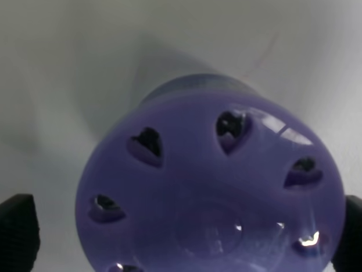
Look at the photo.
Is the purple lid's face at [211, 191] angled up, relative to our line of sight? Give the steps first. Normal (right, down, forward): x=0.00, y=0.30, z=-0.95
Result: Nope.
